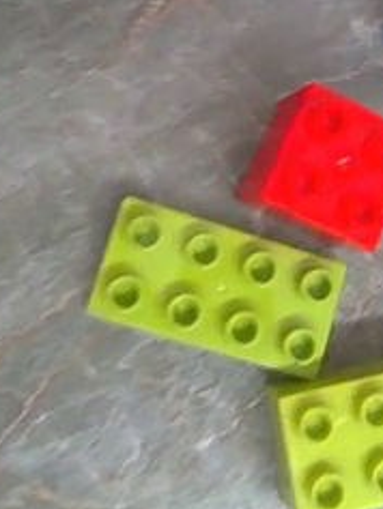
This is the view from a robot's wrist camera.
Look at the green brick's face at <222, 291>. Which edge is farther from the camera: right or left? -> Right
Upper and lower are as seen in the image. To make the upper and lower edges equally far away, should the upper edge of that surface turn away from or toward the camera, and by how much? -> Turn it 3 deg away from the camera
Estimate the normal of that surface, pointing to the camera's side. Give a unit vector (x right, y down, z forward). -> [0.13, 0.01, -0.99]
